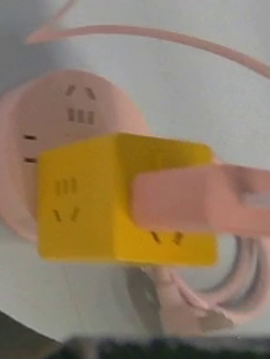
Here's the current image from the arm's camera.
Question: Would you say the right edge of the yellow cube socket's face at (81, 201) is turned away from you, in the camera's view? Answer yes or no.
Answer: no

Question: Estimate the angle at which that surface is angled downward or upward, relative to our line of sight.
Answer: 7 degrees upward

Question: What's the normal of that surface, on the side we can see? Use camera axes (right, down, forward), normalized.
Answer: (-0.73, -0.09, -0.67)

